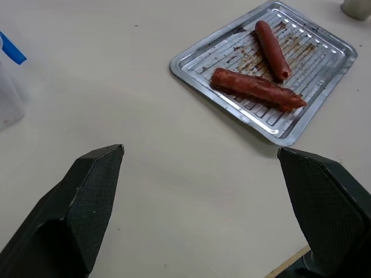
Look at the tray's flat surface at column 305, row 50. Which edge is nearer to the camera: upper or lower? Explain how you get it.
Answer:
Normal (right, down, forward): [0.14, -0.52, -0.84]
Result: the lower edge
